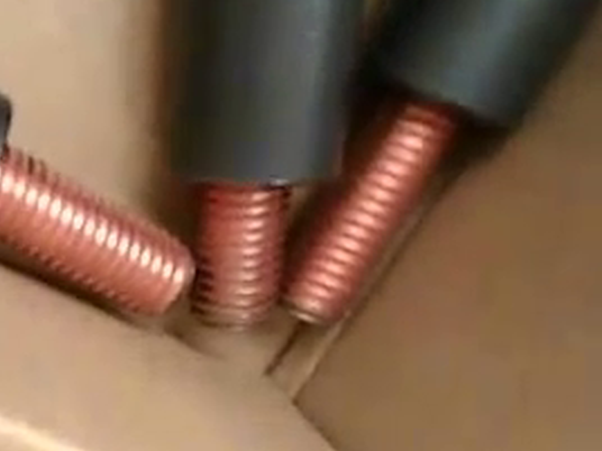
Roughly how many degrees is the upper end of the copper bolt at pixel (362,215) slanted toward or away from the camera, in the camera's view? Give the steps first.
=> Ends: upper (432,104); lower (296,318)
Axis, lower to upper (right, down, forward): (0.49, -0.87, 0.00)
Result: away by 2 deg
